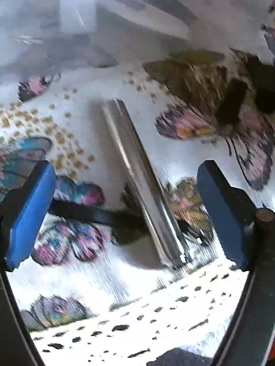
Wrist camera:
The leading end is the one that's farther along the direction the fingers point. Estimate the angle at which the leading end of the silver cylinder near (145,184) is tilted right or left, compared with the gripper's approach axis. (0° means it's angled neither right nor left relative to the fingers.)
23° left
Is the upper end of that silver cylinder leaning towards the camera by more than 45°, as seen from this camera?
no
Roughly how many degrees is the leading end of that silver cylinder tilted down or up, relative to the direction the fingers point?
34° up
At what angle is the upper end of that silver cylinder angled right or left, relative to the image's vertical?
23° left
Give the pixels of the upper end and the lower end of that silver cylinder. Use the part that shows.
(110,100) and (181,266)
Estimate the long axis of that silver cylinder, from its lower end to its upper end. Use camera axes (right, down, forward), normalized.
[-0.36, -0.88, 0.32]
